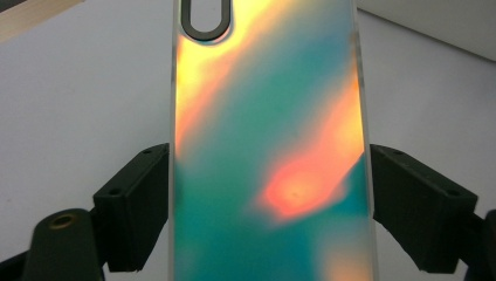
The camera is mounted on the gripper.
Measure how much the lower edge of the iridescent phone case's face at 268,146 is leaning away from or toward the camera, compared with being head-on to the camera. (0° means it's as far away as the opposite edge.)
Toward by 8°
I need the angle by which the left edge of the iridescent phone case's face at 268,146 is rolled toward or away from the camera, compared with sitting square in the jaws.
Toward by 2°
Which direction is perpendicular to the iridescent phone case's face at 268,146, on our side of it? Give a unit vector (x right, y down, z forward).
(0.03, -0.16, -0.99)
